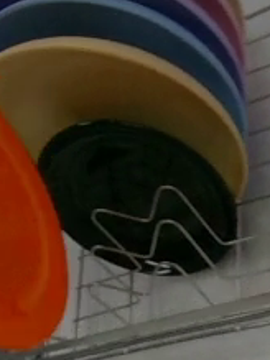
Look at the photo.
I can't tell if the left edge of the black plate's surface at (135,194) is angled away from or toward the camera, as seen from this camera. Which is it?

Away.

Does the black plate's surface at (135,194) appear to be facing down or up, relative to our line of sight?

Down.

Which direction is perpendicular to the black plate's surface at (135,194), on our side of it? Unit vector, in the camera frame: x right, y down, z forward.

(-0.31, 0.58, -0.76)

